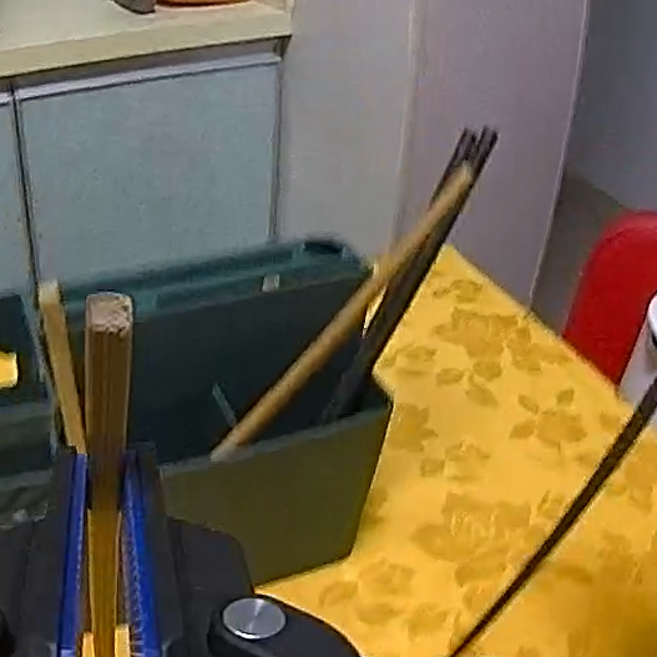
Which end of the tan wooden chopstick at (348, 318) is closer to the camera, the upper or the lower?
upper
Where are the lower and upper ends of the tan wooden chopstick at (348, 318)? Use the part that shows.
(215, 463) and (472, 168)
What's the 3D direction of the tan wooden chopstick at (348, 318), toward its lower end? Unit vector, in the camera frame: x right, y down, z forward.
x=-0.64, y=0.72, z=0.27
